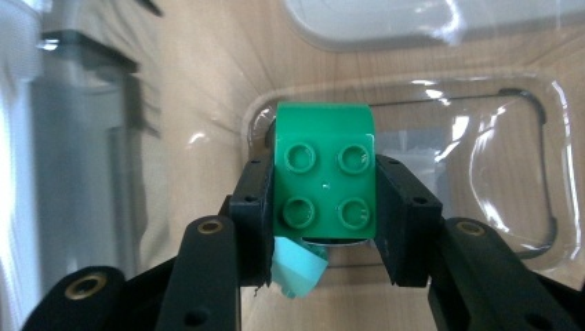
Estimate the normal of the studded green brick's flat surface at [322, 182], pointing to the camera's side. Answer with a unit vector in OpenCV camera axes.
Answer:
[-0.04, -0.05, -1.00]
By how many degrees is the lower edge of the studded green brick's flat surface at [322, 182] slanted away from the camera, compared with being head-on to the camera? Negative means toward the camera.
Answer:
0
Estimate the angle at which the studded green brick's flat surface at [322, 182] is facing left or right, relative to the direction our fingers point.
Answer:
left by 3 deg
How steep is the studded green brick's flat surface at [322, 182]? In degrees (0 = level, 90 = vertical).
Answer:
2 deg
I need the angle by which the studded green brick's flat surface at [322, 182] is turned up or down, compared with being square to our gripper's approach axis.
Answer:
up by 21 deg
